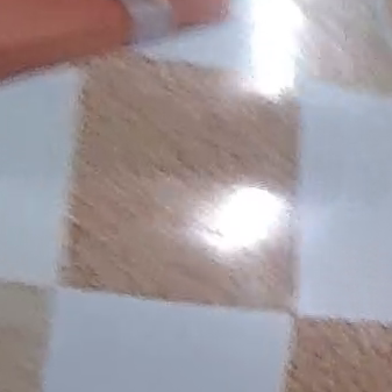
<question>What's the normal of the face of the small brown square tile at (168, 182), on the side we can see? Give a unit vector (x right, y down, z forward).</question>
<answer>(0.32, -0.21, -0.92)</answer>
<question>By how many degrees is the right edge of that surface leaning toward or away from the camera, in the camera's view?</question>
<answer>Away from the camera by 17 degrees.</answer>
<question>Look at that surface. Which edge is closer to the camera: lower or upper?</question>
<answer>The lower edge.</answer>
